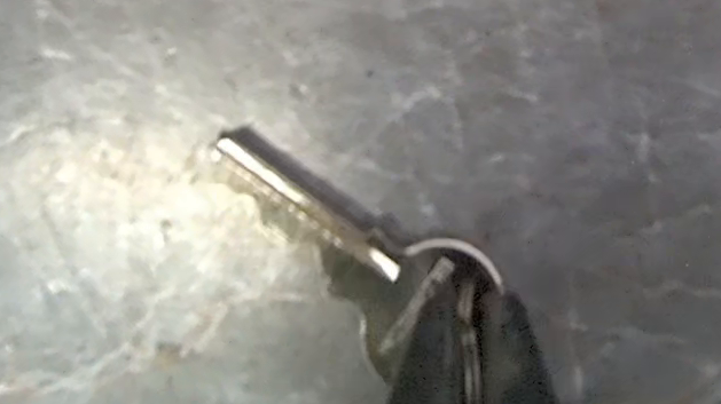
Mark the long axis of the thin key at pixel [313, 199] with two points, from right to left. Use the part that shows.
[404, 268] and [222, 132]
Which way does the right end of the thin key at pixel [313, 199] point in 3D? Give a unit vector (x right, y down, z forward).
(0.82, 0.56, 0.13)
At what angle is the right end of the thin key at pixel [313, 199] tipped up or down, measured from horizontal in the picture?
37 deg down
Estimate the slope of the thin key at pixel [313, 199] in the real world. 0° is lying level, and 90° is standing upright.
0 deg
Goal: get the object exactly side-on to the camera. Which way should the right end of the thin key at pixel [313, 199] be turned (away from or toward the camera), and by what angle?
turn it 5 deg toward the camera
